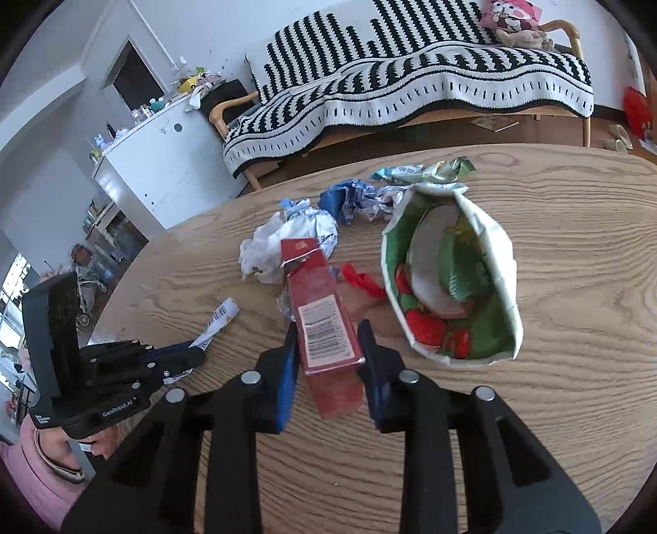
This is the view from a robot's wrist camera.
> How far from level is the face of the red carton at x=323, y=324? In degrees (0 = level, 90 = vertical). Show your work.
Normal (right, down, forward): x=-0.22, y=-0.78, z=-0.59
Up: x=-0.42, y=-0.61, z=-0.67
Result: 15°
